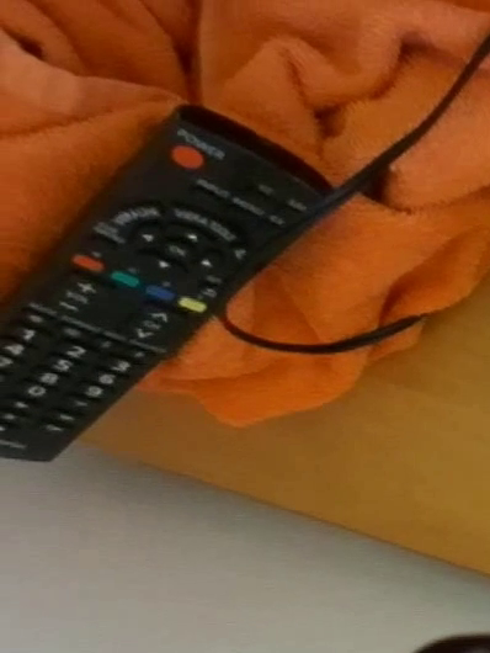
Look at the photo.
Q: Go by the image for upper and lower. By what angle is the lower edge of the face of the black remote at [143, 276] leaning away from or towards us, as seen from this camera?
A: away from us by 49°
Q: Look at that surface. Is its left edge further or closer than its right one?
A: further
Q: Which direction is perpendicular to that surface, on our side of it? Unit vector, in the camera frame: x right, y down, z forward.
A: x=-0.11, y=0.77, z=-0.62
